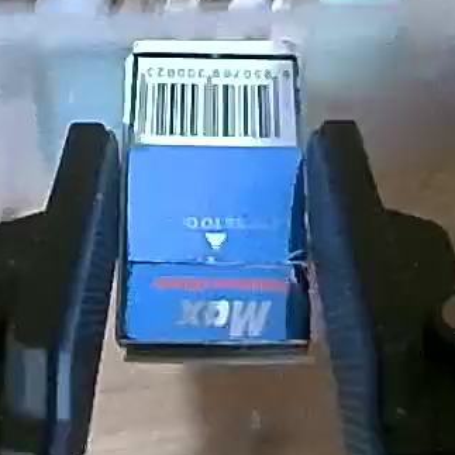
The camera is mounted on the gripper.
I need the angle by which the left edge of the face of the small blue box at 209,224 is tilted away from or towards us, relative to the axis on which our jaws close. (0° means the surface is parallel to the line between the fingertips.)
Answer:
1° away from us
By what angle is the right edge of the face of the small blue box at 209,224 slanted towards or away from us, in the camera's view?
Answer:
1° towards us
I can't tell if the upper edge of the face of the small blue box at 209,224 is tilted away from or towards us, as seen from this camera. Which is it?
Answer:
Away from us
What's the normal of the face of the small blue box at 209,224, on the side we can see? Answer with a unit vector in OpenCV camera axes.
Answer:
[0.00, -0.23, -0.97]
